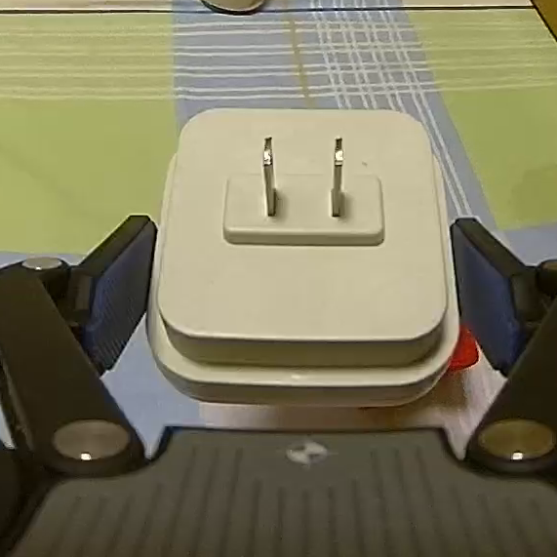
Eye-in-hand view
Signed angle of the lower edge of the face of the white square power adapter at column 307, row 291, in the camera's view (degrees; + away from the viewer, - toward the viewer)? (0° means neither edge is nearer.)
-28
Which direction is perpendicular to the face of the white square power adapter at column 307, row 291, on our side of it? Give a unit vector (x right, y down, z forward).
[-0.02, -0.48, -0.87]
